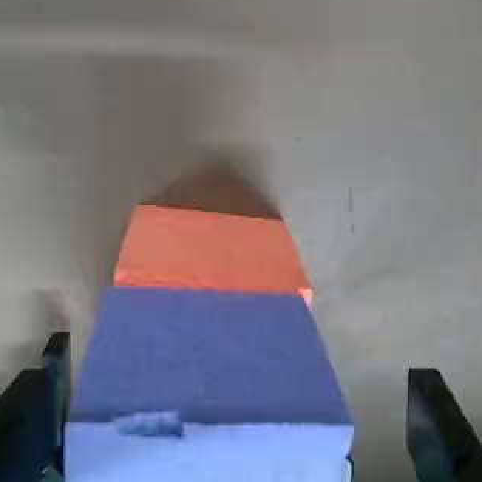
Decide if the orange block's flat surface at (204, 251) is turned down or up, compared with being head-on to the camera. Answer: Up.
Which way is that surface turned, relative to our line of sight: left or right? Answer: Right.
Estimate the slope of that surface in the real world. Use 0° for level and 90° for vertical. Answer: 89°.
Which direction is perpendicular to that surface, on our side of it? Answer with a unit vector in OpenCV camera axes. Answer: (0.13, -0.93, -0.35)
